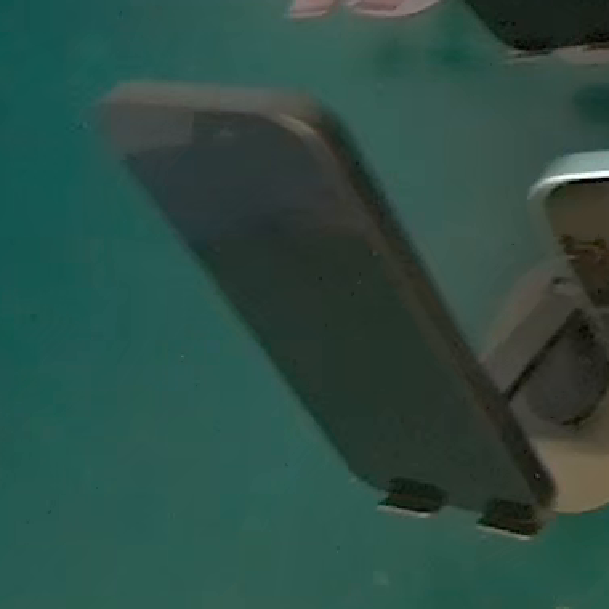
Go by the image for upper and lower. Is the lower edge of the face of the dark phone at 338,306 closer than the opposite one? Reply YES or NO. NO
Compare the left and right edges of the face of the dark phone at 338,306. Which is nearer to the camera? Right.
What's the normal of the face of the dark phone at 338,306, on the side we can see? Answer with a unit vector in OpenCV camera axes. x=-0.57, y=0.71, z=-0.41
